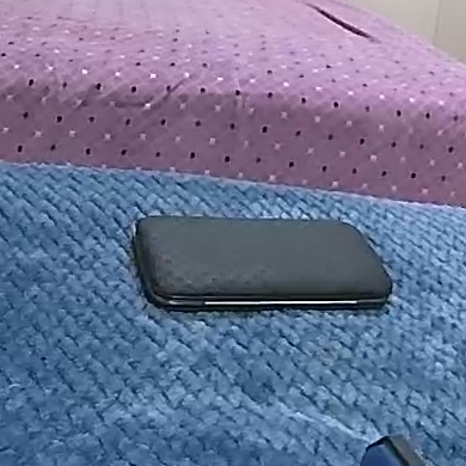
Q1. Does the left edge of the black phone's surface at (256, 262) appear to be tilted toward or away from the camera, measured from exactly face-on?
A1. toward

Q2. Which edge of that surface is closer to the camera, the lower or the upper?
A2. lower

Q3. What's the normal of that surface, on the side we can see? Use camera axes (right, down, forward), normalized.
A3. (0.19, -0.82, -0.54)

